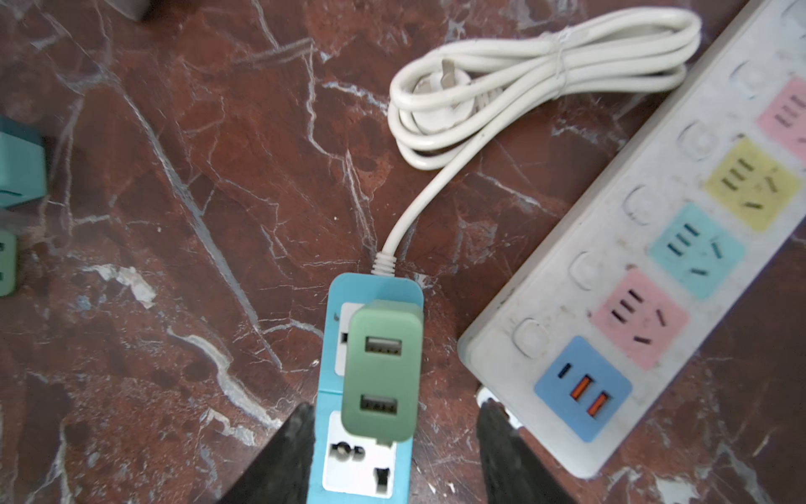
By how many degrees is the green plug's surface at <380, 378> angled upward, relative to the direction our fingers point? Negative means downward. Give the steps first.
Normal (right, down, forward): x=-0.04, y=-0.12, z=-0.99
Fingers: x=-0.04, y=-0.45, z=0.89
Result: 33

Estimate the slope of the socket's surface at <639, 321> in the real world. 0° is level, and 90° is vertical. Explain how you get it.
Normal (right, down, forward): x=-0.02, y=-0.12, z=-0.99
Up: x=-0.02, y=-0.12, z=-0.99
Result: 0°.

